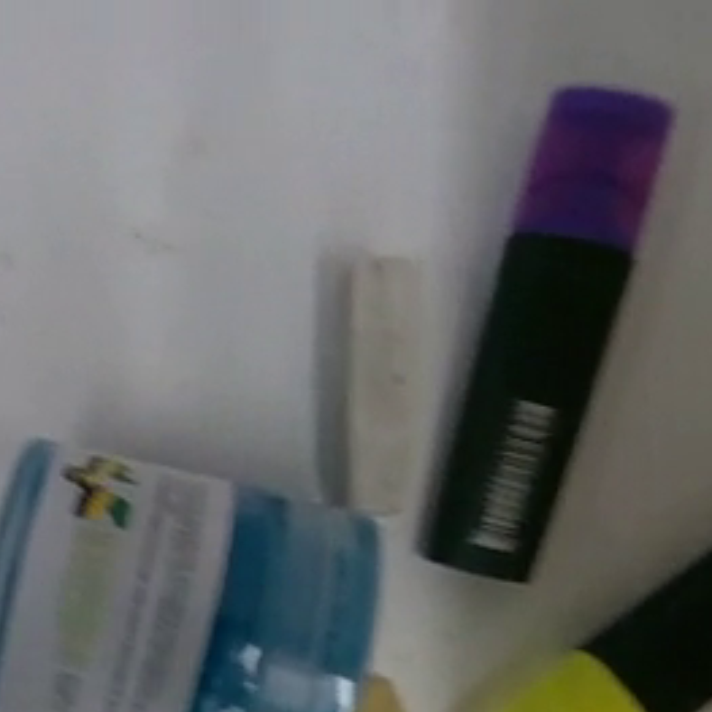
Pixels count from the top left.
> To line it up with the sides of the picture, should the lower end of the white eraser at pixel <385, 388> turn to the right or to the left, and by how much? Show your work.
Ends: lower <380, 513>; upper <390, 256>
Result: turn it 2 degrees to the right
